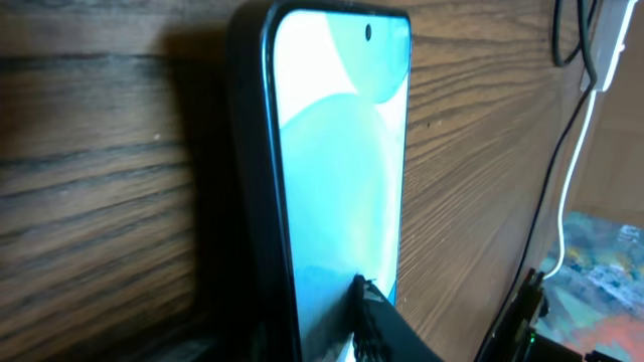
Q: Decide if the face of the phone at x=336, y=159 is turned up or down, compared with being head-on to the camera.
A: down
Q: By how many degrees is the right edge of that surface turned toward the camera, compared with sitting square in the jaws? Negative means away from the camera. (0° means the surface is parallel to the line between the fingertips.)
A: -48
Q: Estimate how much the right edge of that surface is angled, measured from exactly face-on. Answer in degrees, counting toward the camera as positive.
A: -52
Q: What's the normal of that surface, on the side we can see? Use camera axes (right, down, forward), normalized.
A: x=0.75, y=0.19, z=-0.64
